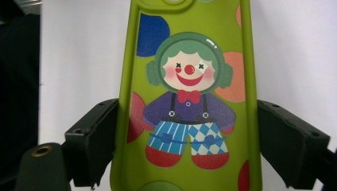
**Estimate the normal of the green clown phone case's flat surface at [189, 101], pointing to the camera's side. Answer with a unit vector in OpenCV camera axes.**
x=-0.04, y=-0.19, z=-0.98

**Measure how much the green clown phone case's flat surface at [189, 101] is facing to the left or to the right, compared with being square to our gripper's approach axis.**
To the left by 3°

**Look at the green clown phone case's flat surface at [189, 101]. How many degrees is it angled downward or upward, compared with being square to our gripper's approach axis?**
Upward by 29°

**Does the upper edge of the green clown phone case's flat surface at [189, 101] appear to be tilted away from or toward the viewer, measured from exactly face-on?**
Away from the viewer

